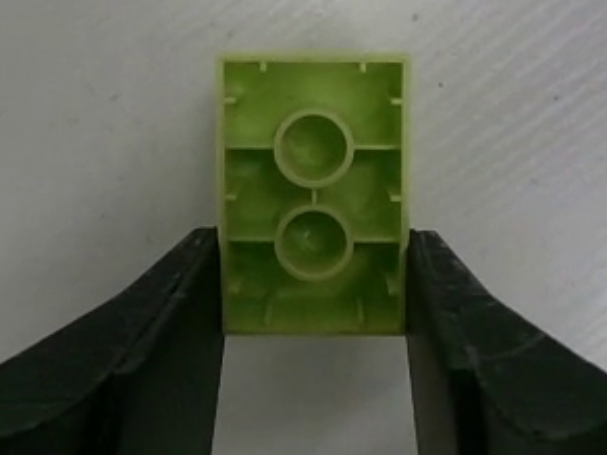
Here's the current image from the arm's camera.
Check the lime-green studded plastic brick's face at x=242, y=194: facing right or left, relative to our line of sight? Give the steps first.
Normal (right, down, forward): [-0.07, 0.18, -0.98]
Result: left
